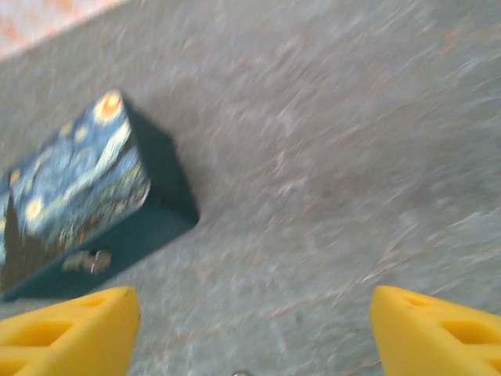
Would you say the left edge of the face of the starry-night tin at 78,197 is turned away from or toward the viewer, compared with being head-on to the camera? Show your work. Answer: Normal (right, down, forward): (-0.38, -0.32, -0.86)
Result: away from the viewer
